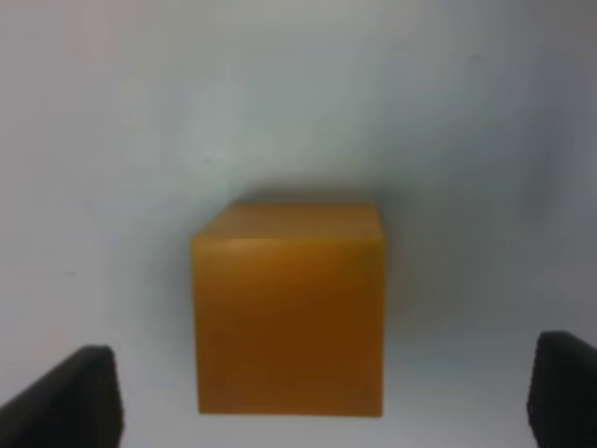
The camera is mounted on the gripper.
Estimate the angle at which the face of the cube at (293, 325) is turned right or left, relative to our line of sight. Left by 5 degrees.
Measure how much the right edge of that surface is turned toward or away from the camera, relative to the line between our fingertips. Toward by 6 degrees.
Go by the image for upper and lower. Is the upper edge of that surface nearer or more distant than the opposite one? Nearer.
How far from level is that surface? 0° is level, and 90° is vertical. 0 degrees.
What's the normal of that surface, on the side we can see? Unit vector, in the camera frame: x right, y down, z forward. (-0.07, 0.15, -0.99)
